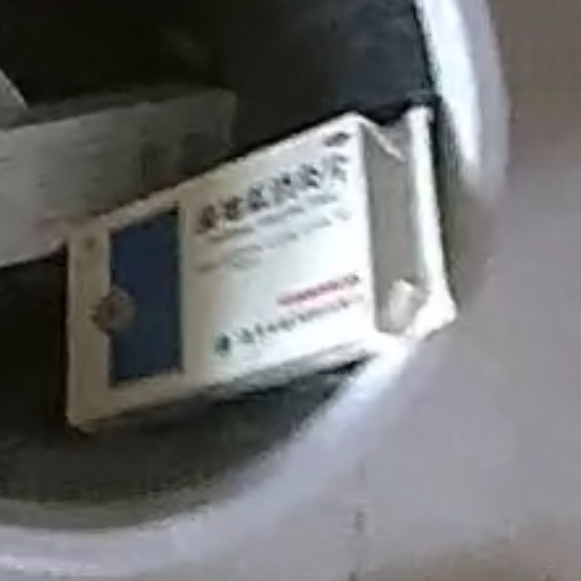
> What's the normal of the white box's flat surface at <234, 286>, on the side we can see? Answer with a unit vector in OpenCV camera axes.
x=-0.57, y=-0.30, z=-0.77
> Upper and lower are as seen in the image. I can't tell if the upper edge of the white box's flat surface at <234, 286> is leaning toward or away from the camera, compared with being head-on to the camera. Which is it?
away
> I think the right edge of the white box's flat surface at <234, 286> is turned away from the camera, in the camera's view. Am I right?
no
